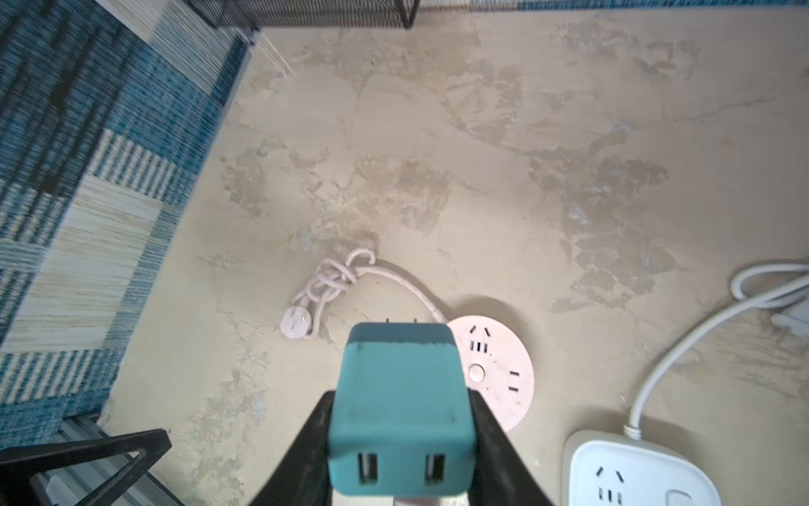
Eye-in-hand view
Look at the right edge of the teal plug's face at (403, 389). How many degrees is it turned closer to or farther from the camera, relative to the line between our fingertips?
farther by 1°

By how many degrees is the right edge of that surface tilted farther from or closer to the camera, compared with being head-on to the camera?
farther by 2°

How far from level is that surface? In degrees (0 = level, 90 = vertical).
53°

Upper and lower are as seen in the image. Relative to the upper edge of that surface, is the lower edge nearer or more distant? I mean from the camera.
nearer

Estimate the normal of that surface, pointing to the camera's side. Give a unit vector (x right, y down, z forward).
x=0.02, y=-0.90, z=-0.44

